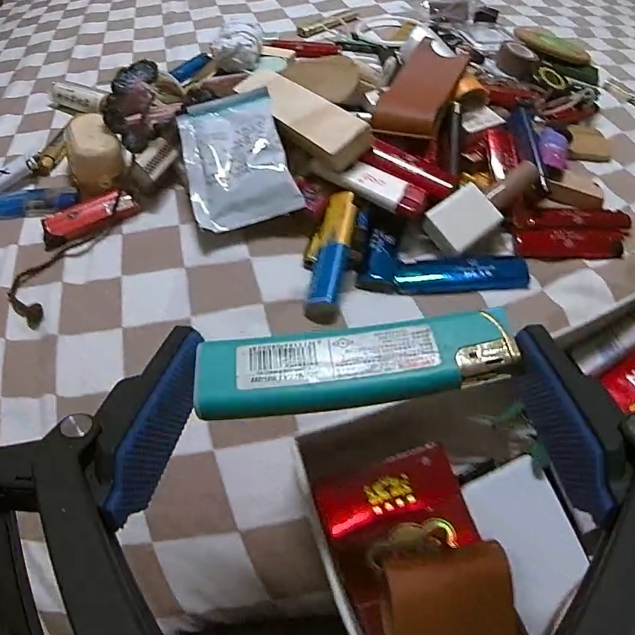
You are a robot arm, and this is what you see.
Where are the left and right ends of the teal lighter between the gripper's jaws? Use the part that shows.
(192,388) and (516,335)

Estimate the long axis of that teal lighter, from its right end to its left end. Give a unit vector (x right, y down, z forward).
[-0.99, 0.14, -0.05]

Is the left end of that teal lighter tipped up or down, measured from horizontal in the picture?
Down

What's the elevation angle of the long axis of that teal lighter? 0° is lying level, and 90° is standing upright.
1 degree

